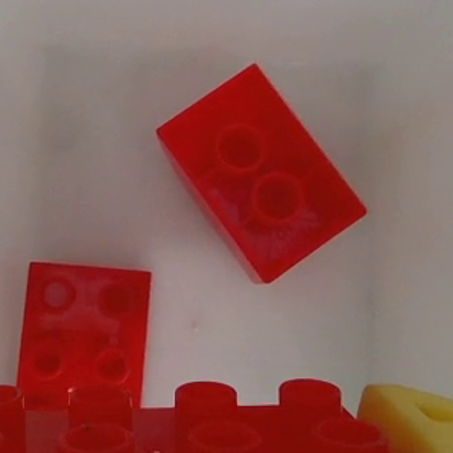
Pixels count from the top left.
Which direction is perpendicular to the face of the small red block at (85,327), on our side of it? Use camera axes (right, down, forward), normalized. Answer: x=0.20, y=-0.15, z=-0.97
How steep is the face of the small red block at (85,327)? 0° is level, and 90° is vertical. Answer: 6 degrees
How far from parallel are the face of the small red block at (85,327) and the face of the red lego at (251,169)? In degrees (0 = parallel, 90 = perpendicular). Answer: 8 degrees
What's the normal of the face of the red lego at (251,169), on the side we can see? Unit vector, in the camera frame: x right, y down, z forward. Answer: x=0.07, y=-0.08, z=-0.99
